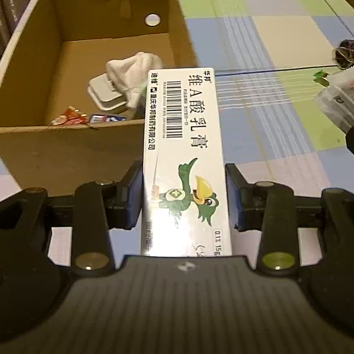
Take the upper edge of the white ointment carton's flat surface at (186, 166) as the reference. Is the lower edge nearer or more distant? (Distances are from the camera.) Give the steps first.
Normal (right, down, forward): x=-0.05, y=-0.41, z=-0.91
Result: nearer
